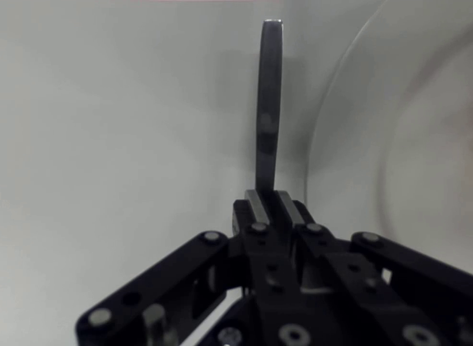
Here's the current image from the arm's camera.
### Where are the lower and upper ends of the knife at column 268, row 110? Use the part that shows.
column 264, row 192 and column 272, row 19

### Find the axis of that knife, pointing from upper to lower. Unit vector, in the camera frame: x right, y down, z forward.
x=-0.03, y=0.99, z=0.15

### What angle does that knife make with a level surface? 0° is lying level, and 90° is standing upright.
2 deg

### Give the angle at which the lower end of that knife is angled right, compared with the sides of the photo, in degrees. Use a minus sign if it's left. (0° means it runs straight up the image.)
-3

